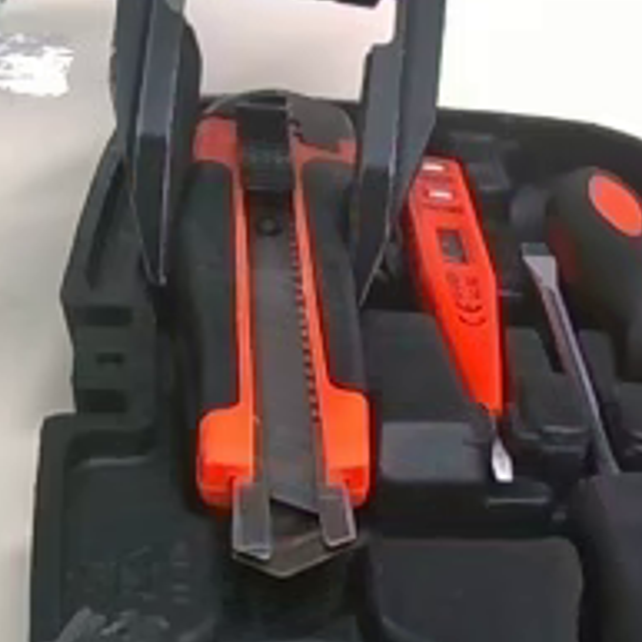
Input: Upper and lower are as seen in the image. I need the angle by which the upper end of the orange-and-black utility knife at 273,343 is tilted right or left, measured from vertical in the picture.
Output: 3° left
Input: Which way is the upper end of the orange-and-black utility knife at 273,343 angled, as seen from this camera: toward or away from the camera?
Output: away from the camera
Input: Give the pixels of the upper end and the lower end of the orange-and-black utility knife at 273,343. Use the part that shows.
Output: 261,101 and 285,574
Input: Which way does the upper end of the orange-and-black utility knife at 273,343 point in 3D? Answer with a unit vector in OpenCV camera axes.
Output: (-0.05, -0.60, 0.80)
